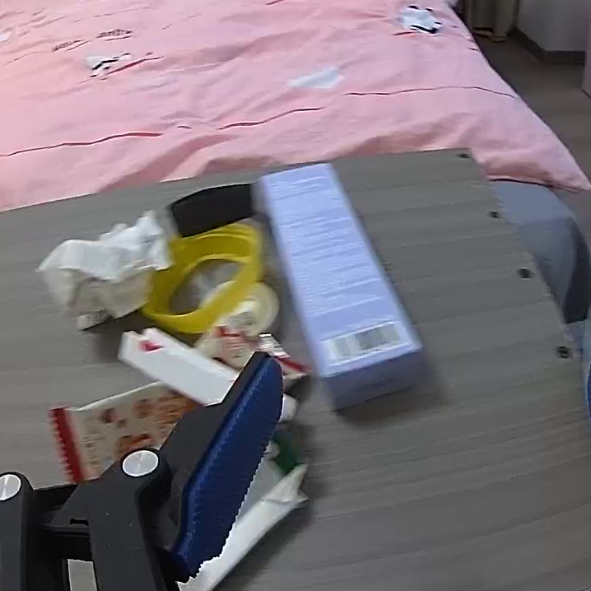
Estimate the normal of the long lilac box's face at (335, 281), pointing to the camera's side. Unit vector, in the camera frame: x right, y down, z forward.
[-0.13, -0.66, -0.74]
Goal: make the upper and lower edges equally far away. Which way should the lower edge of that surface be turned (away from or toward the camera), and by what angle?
Turn it 43 degrees away from the camera
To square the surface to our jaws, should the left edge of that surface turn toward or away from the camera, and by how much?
Turn it 3 degrees away from the camera
